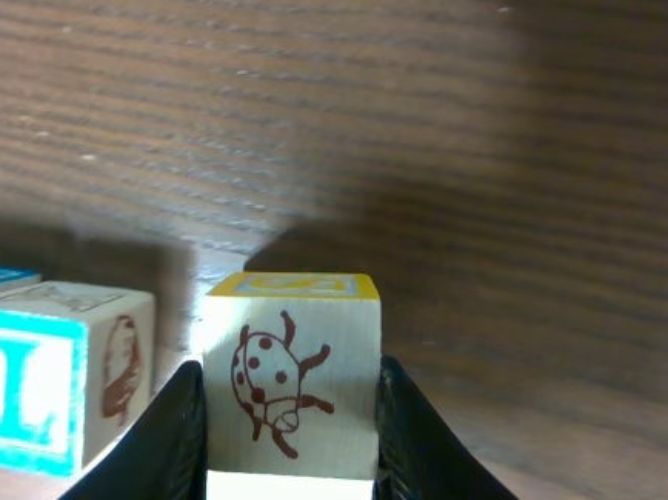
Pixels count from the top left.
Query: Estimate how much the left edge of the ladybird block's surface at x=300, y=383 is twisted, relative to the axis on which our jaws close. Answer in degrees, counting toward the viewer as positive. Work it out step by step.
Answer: Normal (right, down, forward): [0.04, 0.03, -1.00]
Line between the fingertips: [1.00, 0.00, 0.10]
Result: -3
